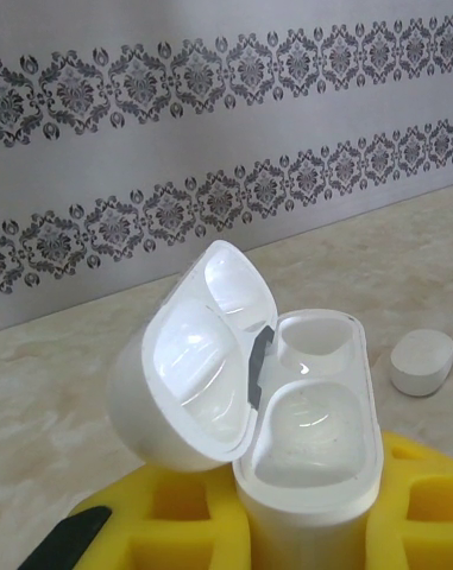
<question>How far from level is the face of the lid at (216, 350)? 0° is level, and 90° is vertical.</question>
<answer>54 degrees</answer>
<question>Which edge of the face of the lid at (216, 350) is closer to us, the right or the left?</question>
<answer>left</answer>
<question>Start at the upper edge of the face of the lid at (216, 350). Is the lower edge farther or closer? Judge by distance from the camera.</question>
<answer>closer</answer>
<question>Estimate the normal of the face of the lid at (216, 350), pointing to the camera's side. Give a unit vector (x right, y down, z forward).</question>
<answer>(0.69, -0.53, -0.50)</answer>
